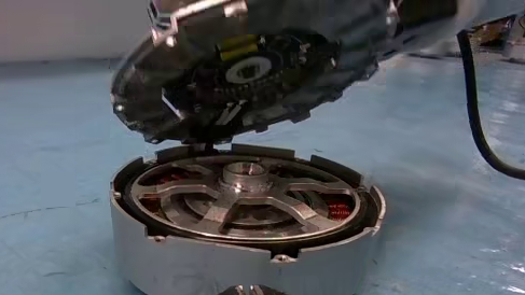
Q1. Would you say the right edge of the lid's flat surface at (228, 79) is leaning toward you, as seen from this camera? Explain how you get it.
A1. Normal (right, down, forward): x=0.28, y=0.92, z=-0.26
Result: No.

